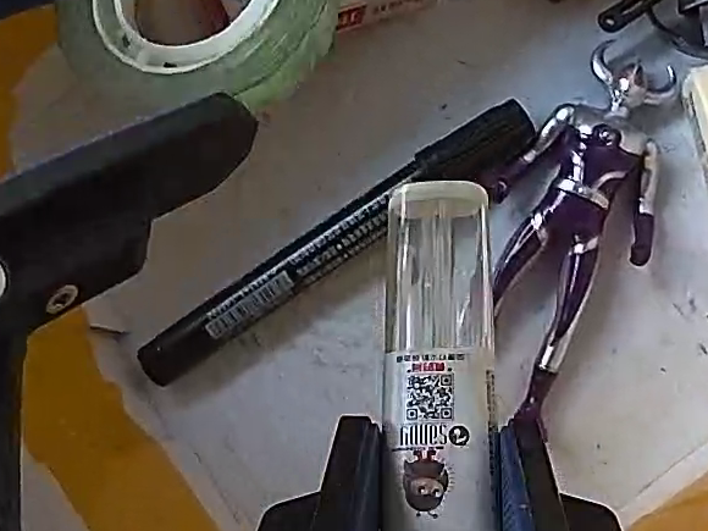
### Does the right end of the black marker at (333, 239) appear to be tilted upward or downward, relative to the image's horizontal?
up

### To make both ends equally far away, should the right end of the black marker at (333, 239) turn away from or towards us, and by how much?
turn it 3° away from us

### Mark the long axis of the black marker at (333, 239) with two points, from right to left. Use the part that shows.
(522, 107) and (147, 375)

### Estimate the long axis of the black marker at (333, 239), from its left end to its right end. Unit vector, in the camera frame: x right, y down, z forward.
x=0.81, y=-0.58, z=-0.04

